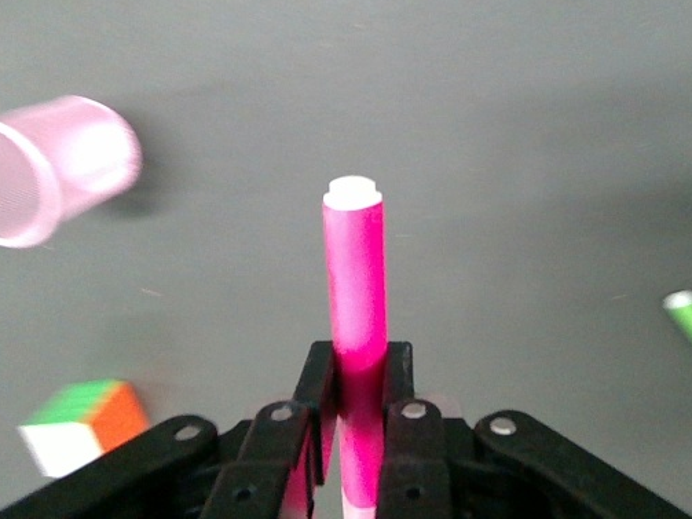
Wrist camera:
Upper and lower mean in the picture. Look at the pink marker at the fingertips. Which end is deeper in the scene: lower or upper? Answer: the lower end
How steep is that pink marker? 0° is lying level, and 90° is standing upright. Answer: 2°
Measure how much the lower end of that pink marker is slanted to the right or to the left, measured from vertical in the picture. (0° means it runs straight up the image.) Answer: 2° to the right
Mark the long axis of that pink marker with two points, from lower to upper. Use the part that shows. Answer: (x=365, y=518) and (x=352, y=176)
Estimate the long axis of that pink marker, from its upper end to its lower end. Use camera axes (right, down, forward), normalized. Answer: (0.04, 0.91, 0.41)
